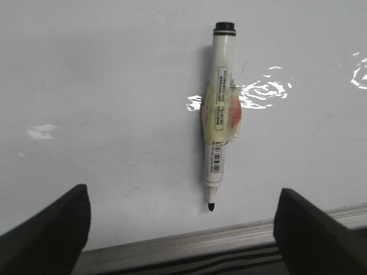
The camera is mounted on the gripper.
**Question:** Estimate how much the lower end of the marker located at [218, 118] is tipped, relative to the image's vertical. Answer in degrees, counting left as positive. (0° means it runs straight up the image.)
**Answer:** 4

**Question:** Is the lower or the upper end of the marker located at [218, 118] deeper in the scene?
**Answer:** Lower

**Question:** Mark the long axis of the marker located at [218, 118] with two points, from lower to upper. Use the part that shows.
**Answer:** [212, 211] and [225, 22]

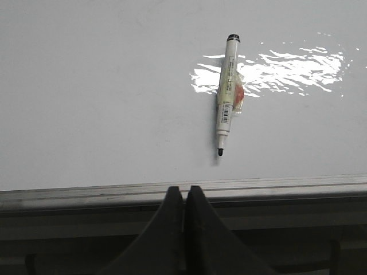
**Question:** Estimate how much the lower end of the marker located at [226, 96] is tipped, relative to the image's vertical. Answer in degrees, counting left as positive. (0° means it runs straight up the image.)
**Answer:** 6

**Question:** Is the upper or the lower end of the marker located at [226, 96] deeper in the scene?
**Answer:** Upper

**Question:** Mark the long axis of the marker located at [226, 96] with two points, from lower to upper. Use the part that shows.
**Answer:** [219, 155] and [232, 34]

